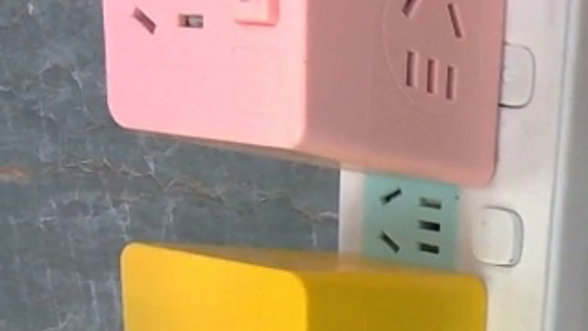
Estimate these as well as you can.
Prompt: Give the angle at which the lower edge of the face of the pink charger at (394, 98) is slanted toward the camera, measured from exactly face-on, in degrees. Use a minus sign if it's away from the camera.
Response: -2

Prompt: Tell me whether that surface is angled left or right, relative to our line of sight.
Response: right

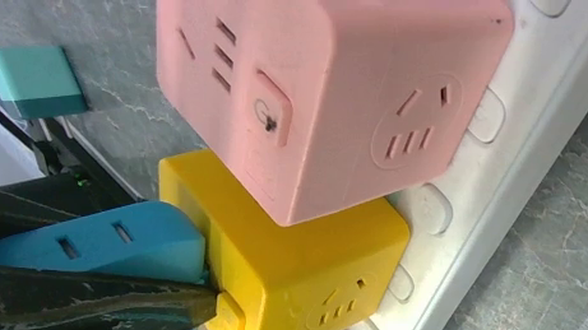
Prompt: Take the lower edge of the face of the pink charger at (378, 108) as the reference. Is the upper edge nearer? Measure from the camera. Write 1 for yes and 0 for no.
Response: 1

